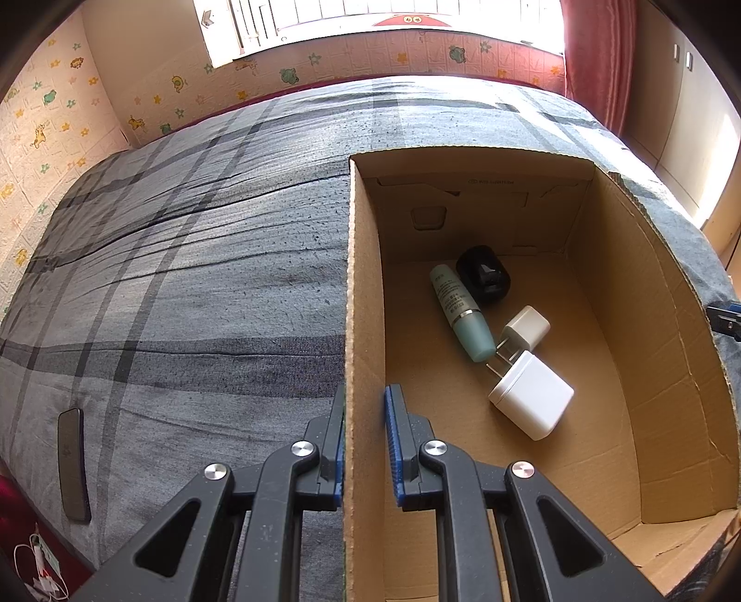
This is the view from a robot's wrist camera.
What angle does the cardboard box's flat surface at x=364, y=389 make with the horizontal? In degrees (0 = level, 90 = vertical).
77°.

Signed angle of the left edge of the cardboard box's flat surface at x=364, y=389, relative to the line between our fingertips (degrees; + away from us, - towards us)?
-70

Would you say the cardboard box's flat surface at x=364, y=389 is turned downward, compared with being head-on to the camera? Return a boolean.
False

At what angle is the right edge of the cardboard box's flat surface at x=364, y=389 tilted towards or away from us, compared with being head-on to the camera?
72° away from us.

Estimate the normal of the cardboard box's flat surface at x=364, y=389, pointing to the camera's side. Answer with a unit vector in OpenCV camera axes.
(0.95, -0.19, -0.24)

